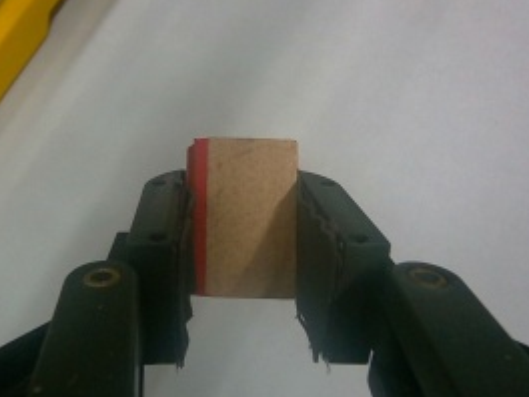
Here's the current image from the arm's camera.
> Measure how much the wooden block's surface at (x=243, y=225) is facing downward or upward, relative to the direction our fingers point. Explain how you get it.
Normal (right, down, forward): (0.15, 0.06, -0.99)
Fingers: (-0.14, -0.33, 0.93)
Result: up by 16 degrees
